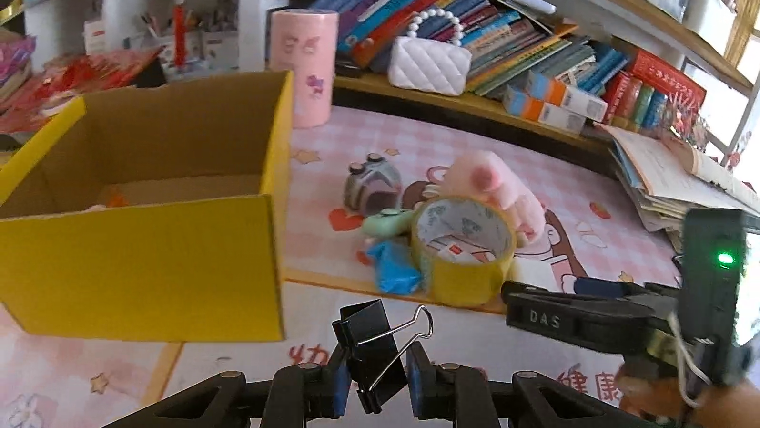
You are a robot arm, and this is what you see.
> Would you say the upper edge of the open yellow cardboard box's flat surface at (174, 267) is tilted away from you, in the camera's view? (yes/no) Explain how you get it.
Normal (right, down, forward): (0.17, 0.62, -0.76)
Result: No
